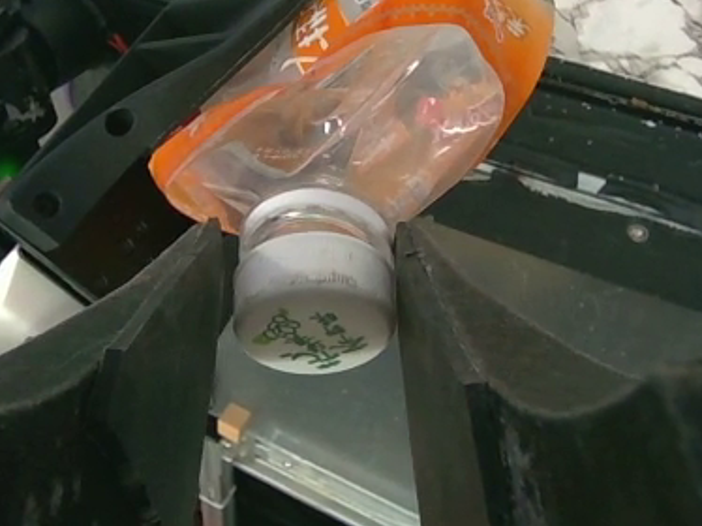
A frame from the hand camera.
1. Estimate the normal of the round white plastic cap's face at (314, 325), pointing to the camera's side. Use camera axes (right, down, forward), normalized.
[0.02, 0.61, -0.79]
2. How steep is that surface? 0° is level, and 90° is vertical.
27°.
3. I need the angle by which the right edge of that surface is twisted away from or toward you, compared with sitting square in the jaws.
0°.
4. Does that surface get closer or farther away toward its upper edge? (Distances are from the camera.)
Closer.
